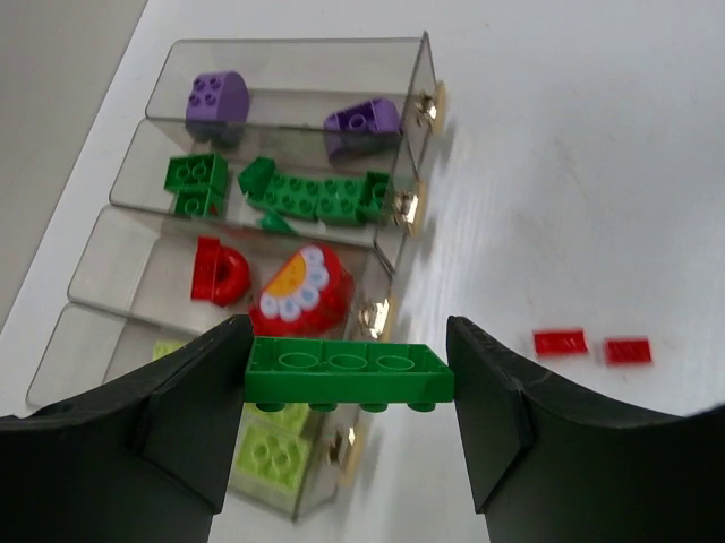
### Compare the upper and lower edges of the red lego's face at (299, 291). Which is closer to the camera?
The lower edge.

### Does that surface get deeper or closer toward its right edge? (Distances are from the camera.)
Closer.

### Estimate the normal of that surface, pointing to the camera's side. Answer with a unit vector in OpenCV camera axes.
x=-0.24, y=-0.28, z=-0.93

